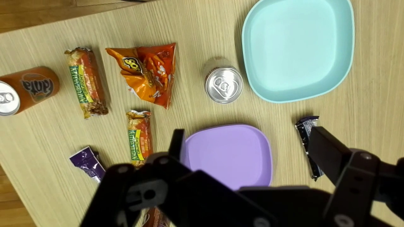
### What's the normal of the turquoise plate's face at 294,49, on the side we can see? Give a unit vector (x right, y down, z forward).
x=0.01, y=0.35, z=-0.94

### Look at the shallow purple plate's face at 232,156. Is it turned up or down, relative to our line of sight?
Down

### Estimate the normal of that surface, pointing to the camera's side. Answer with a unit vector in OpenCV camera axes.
x=0.02, y=0.35, z=-0.94

